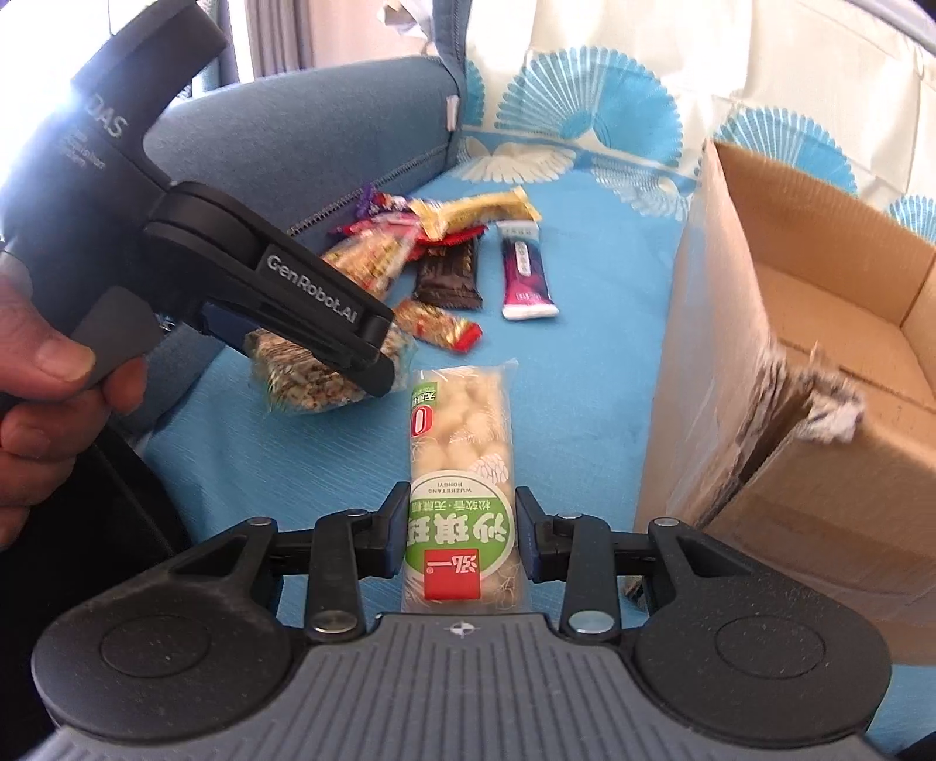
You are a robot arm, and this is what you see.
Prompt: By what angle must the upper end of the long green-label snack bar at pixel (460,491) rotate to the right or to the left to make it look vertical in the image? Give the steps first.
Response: Ends: upper (457,366); lower (463,614)
Result: turn it 1 degree to the right

